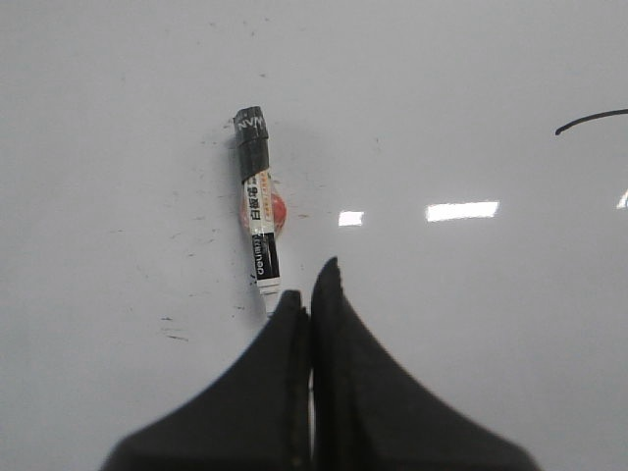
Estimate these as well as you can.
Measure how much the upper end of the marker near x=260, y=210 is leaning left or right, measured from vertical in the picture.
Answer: 7 deg left.
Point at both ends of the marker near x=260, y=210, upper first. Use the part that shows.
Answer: x=248, y=107 and x=271, y=311
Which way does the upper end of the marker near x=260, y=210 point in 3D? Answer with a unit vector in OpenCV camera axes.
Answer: (-0.12, -0.99, 0.03)
